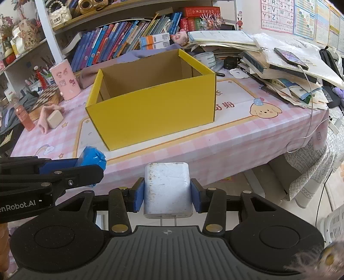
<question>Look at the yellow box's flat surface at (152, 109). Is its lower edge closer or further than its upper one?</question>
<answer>further</answer>
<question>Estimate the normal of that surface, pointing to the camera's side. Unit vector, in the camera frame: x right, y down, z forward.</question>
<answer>x=0.27, y=0.68, z=-0.68</answer>
